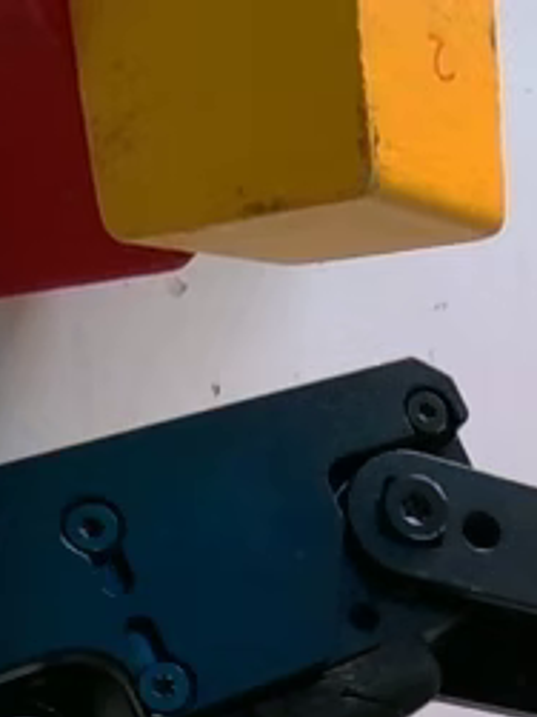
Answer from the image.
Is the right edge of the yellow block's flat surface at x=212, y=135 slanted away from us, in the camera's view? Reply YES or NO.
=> NO
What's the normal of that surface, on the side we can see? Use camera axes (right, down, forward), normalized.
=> (-0.51, 0.02, -0.86)
